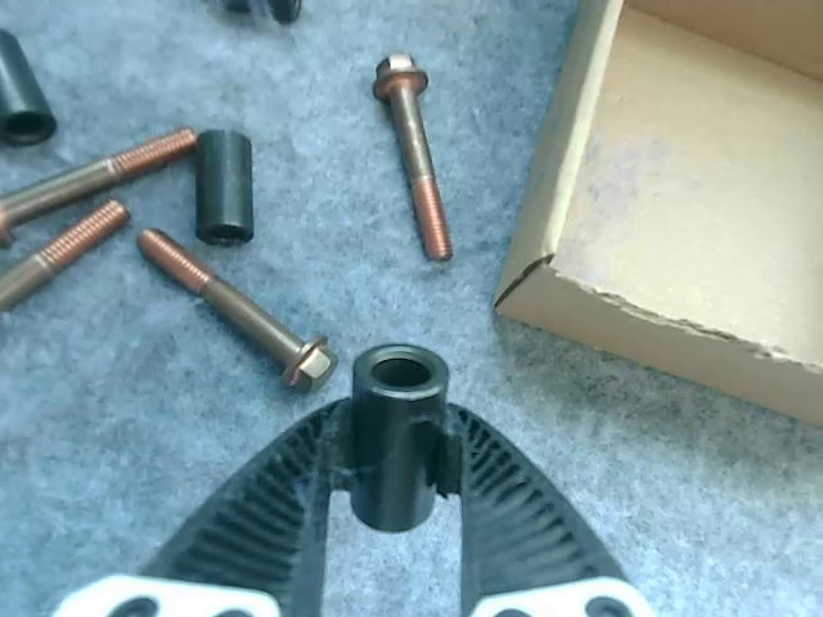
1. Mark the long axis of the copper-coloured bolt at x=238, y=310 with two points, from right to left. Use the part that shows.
x=327, y=379 and x=139, y=234
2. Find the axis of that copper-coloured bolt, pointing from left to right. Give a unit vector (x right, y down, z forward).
[0.79, 0.59, -0.15]
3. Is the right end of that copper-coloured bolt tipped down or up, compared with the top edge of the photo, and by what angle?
down by 38°
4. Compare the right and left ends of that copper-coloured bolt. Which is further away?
left
